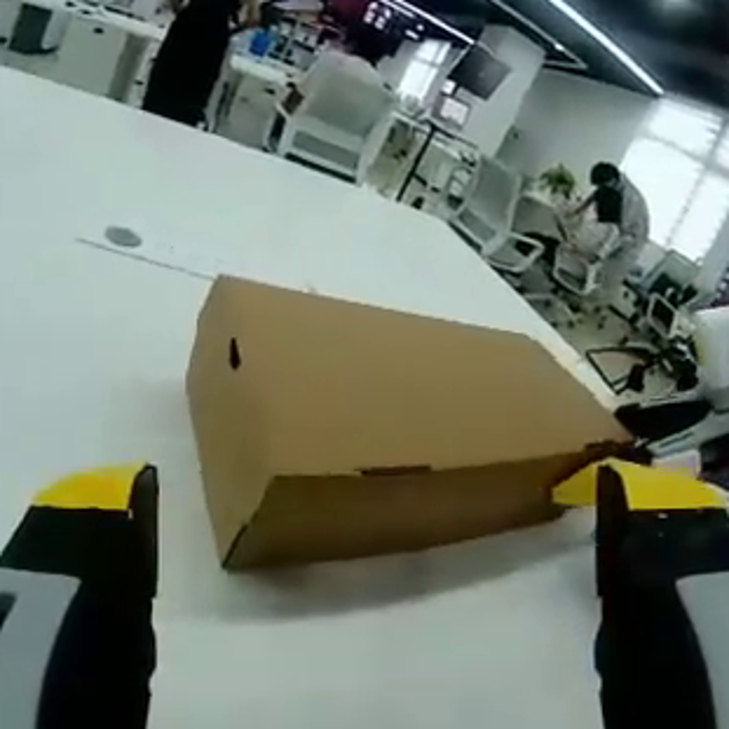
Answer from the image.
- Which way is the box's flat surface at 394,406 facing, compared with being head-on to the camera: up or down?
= up
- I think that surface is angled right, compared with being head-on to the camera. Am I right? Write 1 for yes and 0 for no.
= 1
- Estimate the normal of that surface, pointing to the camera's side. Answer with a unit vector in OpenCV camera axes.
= (0.38, -0.77, -0.52)
